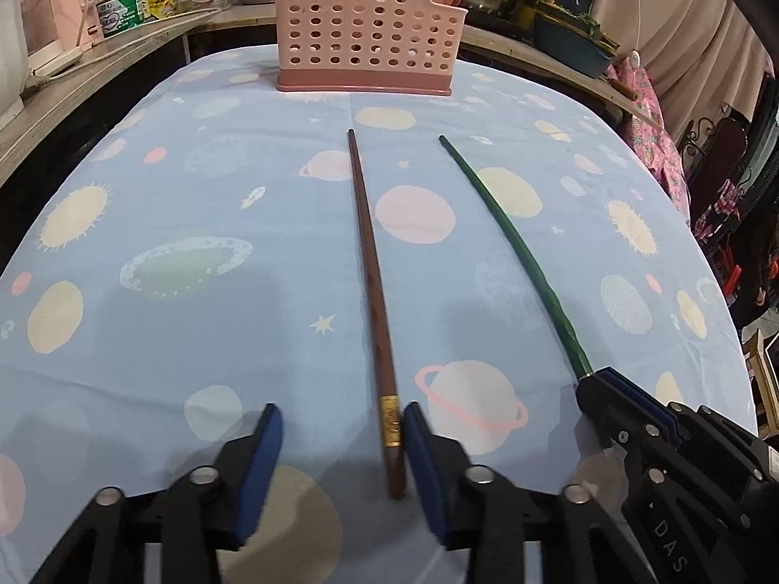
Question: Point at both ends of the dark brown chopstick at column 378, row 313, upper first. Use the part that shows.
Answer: column 350, row 129 and column 397, row 499

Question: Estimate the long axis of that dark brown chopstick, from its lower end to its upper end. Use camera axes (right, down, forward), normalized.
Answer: x=-0.13, y=-0.82, z=0.56

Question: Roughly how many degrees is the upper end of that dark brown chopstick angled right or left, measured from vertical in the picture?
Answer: 7 degrees left

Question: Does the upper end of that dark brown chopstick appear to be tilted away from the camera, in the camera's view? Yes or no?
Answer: yes

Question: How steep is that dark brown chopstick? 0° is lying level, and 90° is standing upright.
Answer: 1 degree

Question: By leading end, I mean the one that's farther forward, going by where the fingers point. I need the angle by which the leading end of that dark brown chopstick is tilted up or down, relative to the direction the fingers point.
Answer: 45 degrees up

